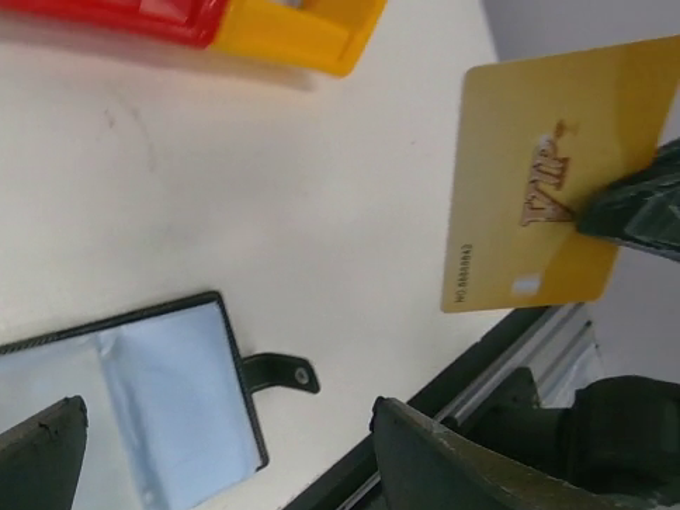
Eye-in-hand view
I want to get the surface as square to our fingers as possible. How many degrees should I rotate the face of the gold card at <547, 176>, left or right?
Turn it 6° right.

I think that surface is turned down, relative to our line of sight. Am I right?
Yes.

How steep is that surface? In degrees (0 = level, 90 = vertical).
63°.

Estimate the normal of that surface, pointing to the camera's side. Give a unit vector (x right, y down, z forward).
[0.06, 0.50, -0.86]

